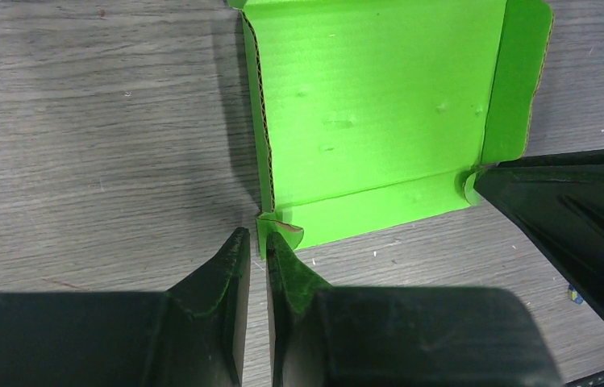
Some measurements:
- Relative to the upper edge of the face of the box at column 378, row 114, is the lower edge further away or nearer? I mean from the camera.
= further away
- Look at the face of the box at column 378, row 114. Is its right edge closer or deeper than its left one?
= deeper
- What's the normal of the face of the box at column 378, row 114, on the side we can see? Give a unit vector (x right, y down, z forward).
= (0.37, 0.35, -0.86)
